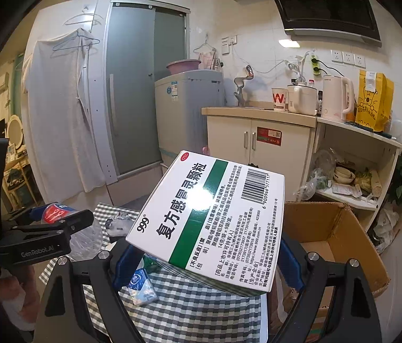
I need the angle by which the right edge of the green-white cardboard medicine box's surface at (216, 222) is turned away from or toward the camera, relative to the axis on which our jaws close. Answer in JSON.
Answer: {"direction": "away", "degrees": 2}
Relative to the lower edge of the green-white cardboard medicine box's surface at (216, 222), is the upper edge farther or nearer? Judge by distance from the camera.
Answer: Farther
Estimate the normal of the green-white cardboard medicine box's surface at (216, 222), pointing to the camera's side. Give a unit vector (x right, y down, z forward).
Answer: [0.01, -0.64, -0.77]
